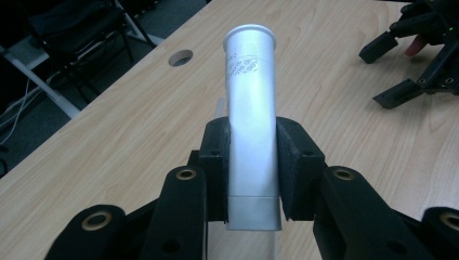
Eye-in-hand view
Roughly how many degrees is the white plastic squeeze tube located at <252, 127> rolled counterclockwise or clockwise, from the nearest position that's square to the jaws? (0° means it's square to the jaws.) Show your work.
Ends: upper <247, 24>; lower <256, 230>
Axis, lower to upper (right, down, forward): [-0.01, -0.95, 0.31]
Fingers: [0.00, -0.30, 0.95]
Result: 1 degree counterclockwise

